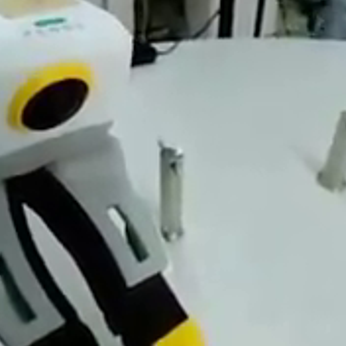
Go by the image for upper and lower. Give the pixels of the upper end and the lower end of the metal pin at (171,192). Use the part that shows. (171,144) and (172,240)
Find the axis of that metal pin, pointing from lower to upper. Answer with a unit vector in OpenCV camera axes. [0.00, -0.82, -0.58]
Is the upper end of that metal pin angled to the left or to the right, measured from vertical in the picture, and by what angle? 0°
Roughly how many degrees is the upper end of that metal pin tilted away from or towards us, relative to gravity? 1° towards
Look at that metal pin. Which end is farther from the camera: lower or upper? lower
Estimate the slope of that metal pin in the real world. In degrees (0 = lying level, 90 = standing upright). 89°
